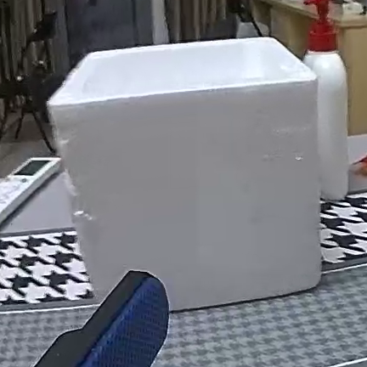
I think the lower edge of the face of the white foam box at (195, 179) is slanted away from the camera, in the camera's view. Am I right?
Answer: Yes.
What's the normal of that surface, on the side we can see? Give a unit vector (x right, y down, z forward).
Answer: x=0.03, y=0.40, z=-0.91
